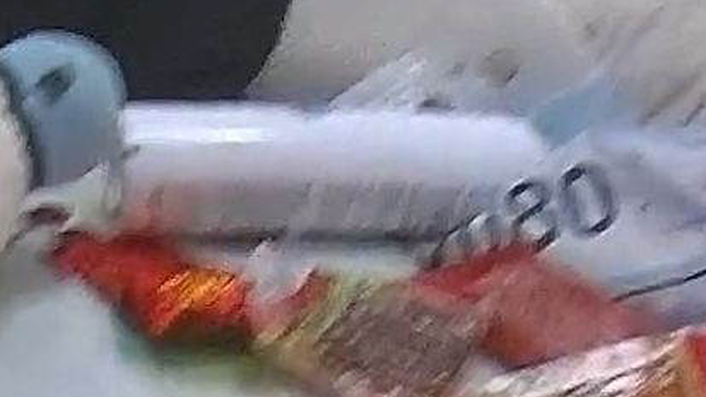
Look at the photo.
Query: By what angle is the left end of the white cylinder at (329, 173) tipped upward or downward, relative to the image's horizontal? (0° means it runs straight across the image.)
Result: down by 1 degree
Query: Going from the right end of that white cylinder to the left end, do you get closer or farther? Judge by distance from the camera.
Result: closer
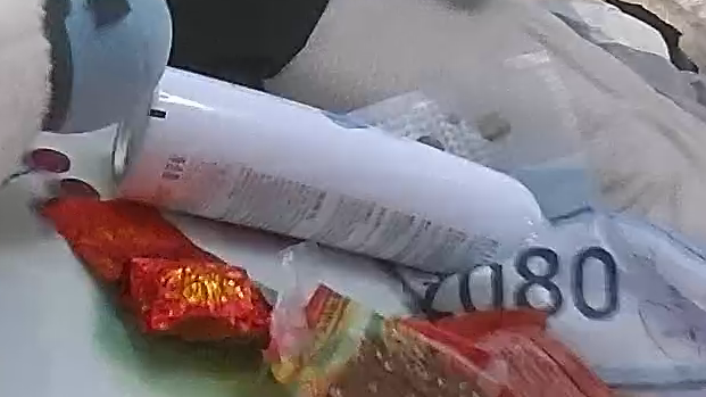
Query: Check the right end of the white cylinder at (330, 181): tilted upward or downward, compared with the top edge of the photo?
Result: down
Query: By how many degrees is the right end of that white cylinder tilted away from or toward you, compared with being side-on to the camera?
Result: away by 25 degrees
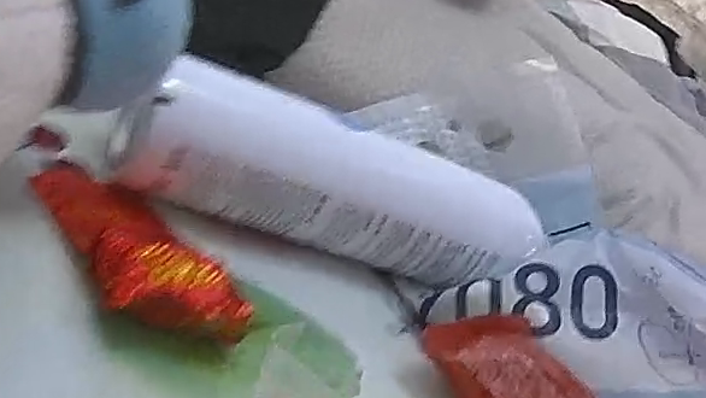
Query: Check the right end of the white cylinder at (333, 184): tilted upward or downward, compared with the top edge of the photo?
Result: down
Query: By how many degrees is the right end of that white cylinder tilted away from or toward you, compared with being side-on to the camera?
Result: away by 27 degrees
